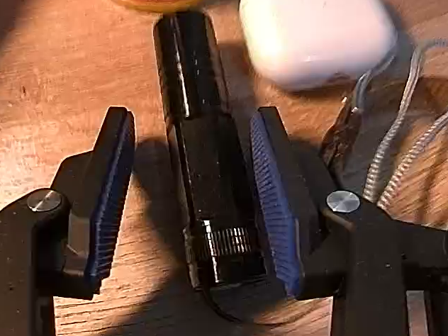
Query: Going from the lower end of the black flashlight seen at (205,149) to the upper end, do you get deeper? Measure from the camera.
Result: Yes
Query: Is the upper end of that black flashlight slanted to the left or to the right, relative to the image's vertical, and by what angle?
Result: Left by 10 deg
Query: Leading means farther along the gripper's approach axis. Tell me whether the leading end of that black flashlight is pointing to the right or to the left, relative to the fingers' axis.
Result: Left
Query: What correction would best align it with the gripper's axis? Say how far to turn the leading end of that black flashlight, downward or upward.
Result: Turn it down by 34 deg
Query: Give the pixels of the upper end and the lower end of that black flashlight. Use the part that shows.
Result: (180,11) and (230,285)
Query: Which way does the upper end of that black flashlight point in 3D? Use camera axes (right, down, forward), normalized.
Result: (-0.19, -0.93, 0.31)
